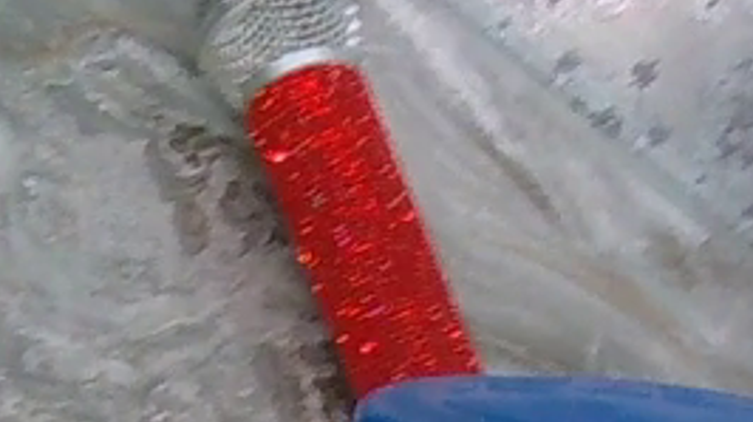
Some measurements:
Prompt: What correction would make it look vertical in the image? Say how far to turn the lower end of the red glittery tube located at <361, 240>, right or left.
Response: Turn it 20 degrees left.

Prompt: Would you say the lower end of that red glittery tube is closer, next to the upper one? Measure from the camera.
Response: Yes.

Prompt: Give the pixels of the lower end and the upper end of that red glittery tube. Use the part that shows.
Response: <418, 395> and <299, 70>

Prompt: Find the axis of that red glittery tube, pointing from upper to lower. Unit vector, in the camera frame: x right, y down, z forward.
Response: (0.32, 0.88, -0.34)

